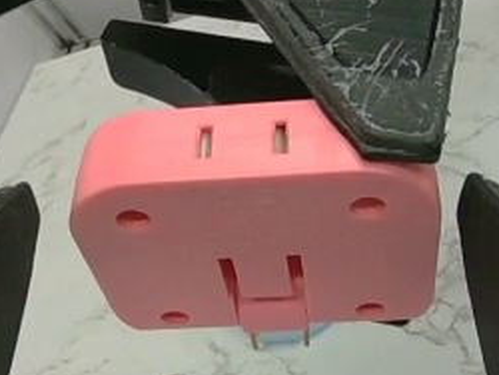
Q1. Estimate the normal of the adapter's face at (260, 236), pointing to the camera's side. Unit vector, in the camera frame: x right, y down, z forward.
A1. [-0.02, 0.77, -0.64]

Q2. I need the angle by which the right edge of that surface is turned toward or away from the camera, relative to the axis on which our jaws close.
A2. 1° toward.

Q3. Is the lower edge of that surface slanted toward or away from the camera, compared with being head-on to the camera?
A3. Away.

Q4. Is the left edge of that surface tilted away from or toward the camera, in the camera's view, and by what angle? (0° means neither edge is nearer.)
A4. 1° away.

